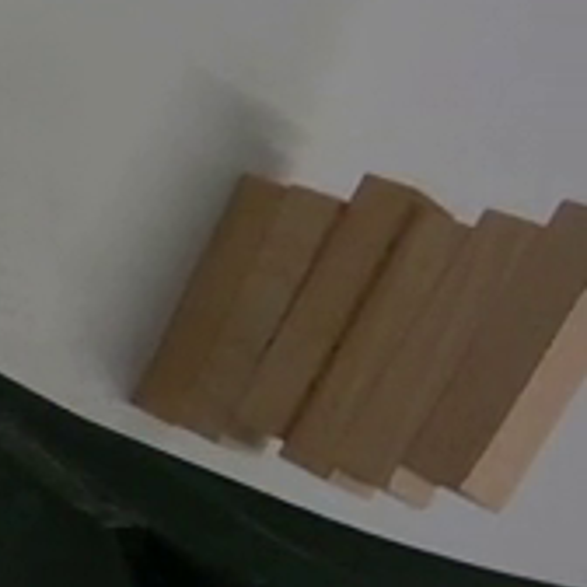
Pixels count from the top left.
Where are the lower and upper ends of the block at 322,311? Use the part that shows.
253,436 and 393,182
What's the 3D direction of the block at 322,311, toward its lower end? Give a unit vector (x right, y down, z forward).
(-0.44, 0.90, -0.02)
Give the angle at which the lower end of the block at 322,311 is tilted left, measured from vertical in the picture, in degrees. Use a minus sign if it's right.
29
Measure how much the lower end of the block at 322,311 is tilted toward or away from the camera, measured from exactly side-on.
1 deg toward
